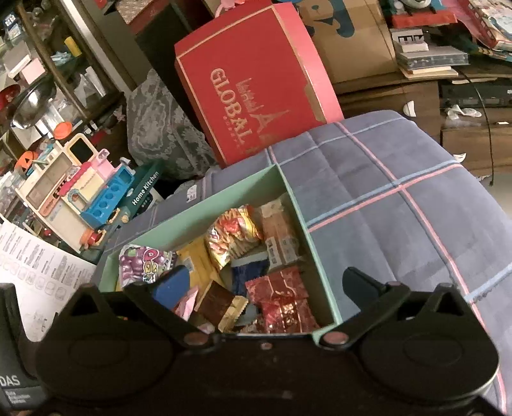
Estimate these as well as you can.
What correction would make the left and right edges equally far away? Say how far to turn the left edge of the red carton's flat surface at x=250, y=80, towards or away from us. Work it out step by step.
Normal (right, down, forward): (-0.25, 0.49, -0.84)
Result: Turn it 16 deg towards us
